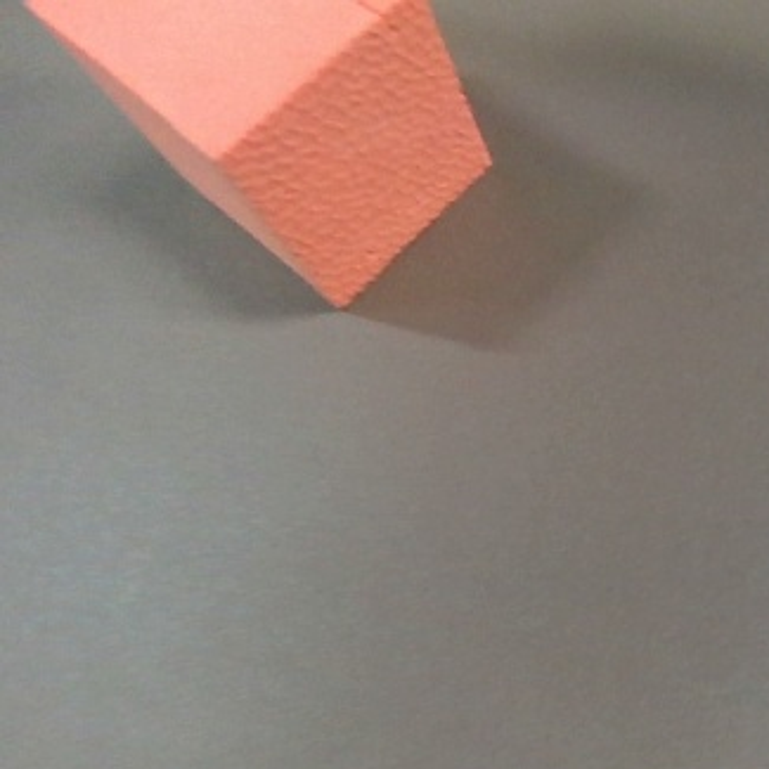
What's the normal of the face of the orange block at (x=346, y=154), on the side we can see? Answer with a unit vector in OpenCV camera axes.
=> (0.64, 0.54, -0.55)
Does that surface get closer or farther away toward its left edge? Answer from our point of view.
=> closer
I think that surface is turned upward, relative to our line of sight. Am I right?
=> no
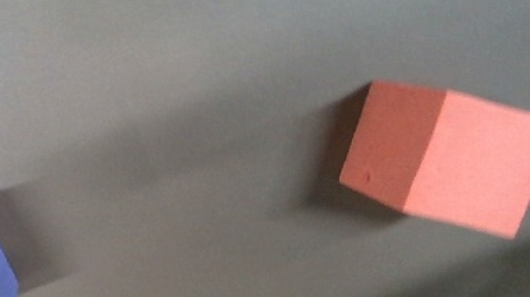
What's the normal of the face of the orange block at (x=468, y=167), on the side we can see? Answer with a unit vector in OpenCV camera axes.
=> (0.37, 0.21, -0.91)
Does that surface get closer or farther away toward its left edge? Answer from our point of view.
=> closer
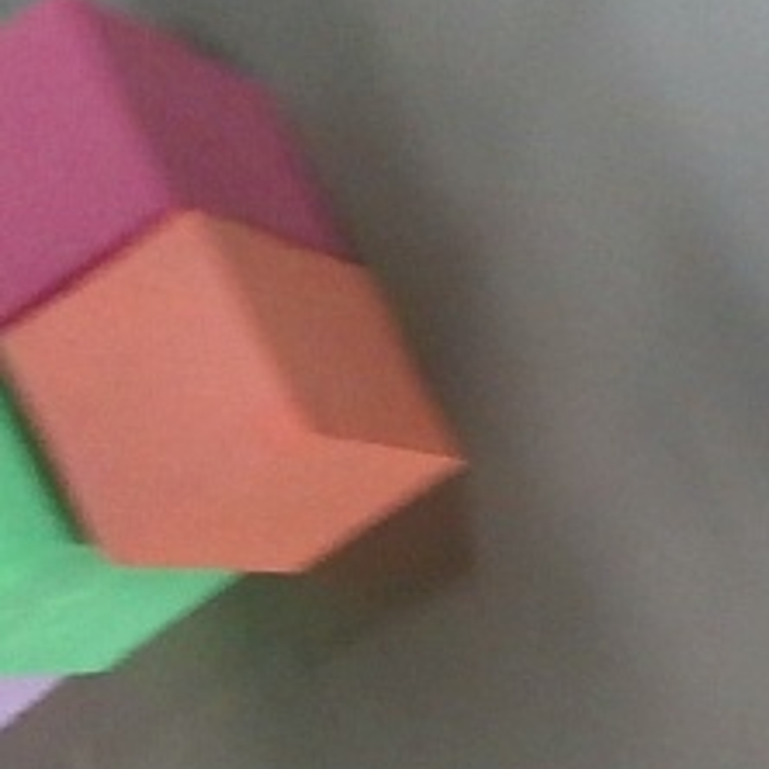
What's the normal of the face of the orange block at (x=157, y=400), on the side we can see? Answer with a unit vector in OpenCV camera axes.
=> (-0.49, -0.09, -0.87)
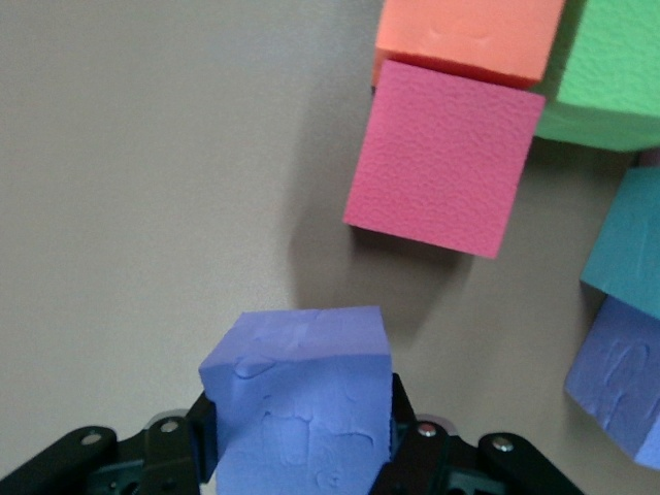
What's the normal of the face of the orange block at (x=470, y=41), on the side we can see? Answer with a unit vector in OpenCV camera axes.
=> (-0.09, 0.16, -0.98)
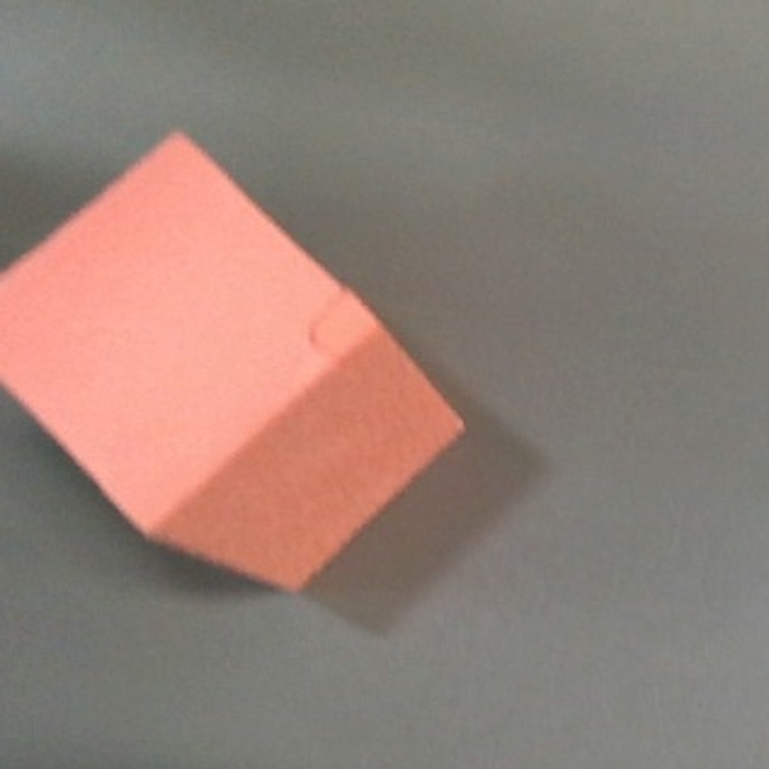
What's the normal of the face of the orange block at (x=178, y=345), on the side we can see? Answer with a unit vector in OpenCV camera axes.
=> (-0.36, -0.38, -0.85)
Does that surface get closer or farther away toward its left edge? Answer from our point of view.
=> farther away
